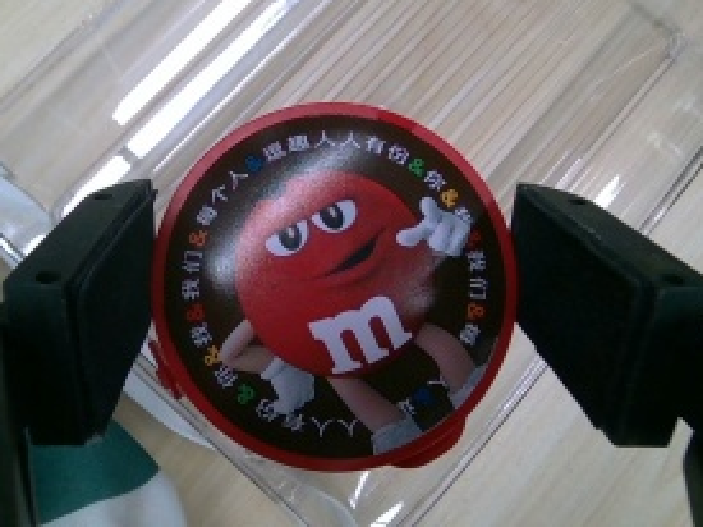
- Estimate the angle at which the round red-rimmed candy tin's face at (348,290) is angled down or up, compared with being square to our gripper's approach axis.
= 20° up
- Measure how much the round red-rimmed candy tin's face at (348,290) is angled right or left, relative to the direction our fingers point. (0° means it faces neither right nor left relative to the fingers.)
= 1° left
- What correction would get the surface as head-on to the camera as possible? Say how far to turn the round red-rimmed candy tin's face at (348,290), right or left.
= turn it 5° left
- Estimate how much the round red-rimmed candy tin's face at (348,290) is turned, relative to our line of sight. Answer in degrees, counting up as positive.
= -4
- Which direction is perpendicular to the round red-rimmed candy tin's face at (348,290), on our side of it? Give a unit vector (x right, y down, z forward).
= [0.09, 0.03, -1.00]
